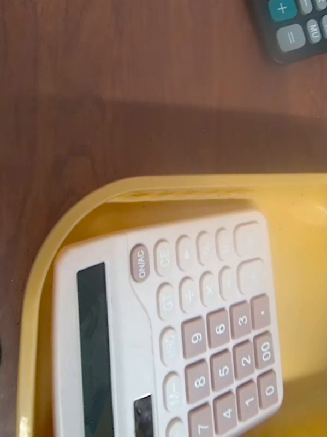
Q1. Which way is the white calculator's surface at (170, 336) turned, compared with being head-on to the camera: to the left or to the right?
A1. Right.

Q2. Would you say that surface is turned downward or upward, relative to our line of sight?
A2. Down.

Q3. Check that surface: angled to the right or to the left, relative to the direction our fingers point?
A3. Right.

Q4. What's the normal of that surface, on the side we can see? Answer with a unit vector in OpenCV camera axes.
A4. x=0.48, y=0.13, z=-0.87

